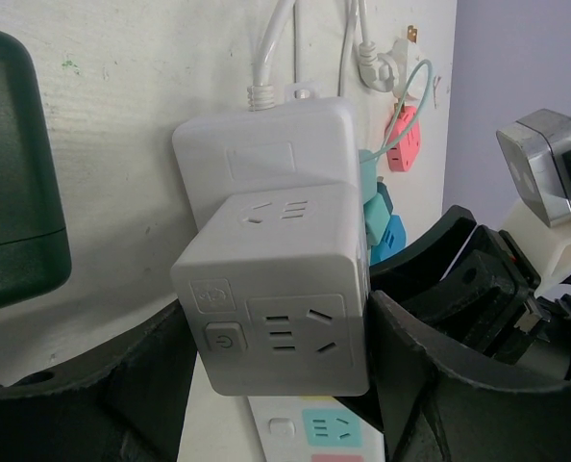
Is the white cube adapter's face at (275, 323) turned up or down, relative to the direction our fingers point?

up

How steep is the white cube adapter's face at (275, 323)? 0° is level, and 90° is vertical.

62°

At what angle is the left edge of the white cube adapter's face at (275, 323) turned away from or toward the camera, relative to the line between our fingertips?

away by 4°

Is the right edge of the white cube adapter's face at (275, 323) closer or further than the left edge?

closer

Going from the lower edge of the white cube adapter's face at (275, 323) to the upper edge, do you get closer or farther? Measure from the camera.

closer

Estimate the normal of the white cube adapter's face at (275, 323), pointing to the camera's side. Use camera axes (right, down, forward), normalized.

(-0.12, 0.40, -0.91)

